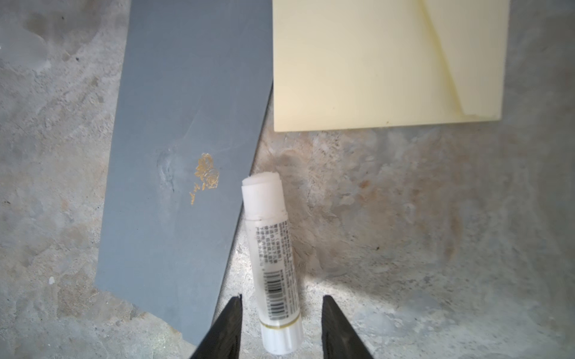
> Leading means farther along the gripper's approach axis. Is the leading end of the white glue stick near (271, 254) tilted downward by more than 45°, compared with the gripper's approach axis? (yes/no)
No
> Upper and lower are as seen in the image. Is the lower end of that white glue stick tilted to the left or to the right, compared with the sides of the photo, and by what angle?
Right by 8°
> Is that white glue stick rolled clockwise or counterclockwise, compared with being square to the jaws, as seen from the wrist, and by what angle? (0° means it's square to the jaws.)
CCW by 9°
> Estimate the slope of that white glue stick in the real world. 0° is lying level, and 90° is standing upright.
1°
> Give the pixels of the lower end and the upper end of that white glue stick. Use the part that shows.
(285, 354) and (260, 173)
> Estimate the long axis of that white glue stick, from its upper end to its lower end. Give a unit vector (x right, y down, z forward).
[0.14, 0.99, 0.00]
